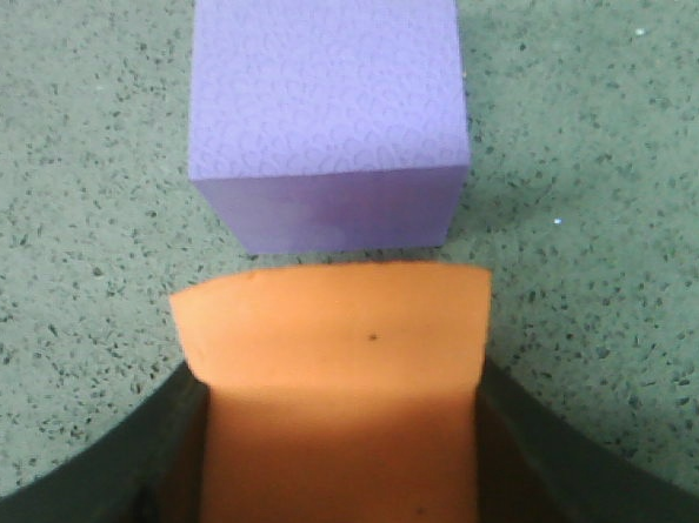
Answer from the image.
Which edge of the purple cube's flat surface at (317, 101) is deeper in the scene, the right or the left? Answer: The left edge
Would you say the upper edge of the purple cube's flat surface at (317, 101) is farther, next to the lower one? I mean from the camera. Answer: Yes
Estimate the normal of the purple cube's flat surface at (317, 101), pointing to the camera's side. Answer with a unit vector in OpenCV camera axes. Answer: x=-0.07, y=-0.27, z=-0.96
